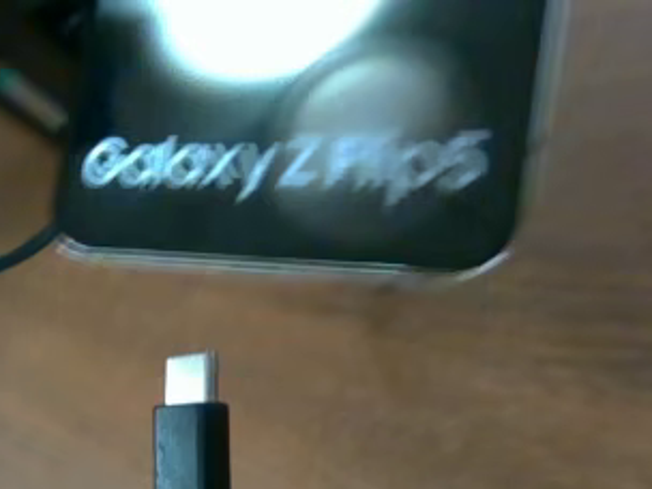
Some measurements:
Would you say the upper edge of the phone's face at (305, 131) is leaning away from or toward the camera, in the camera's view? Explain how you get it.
Normal (right, down, forward): [-0.22, -0.30, -0.93]
Result: Away.
